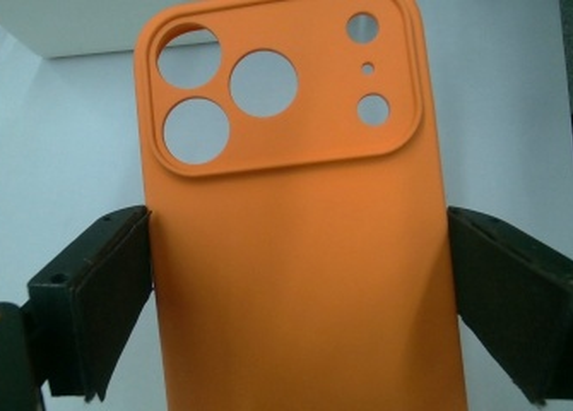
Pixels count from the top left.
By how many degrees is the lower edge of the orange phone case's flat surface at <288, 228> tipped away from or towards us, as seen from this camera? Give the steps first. Normal (right, down, forward): [0.01, 0.00, -1.00]
Result: away by 4°
